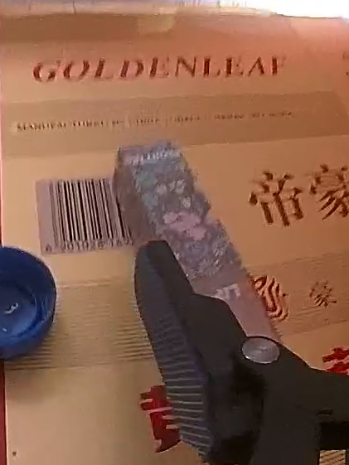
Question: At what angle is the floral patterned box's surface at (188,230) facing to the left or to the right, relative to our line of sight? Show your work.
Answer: Normal (right, down, forward): (0.19, -0.57, -0.80)
Result: 15° to the right.

